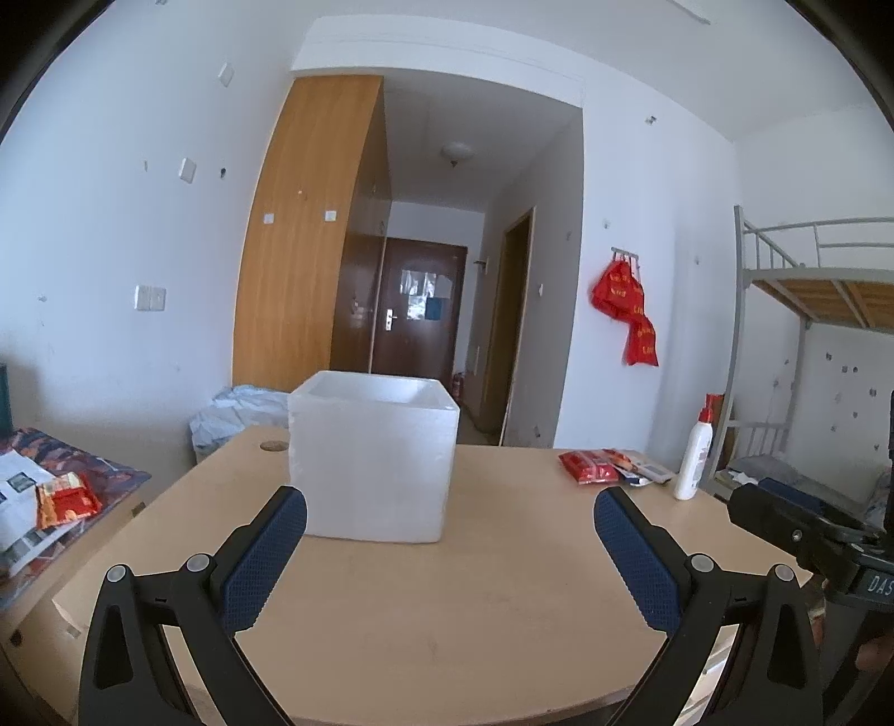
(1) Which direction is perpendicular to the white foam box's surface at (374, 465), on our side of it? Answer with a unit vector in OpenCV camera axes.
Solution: (0.15, 0.12, -0.98)
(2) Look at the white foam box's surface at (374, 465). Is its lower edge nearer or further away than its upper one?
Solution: further away
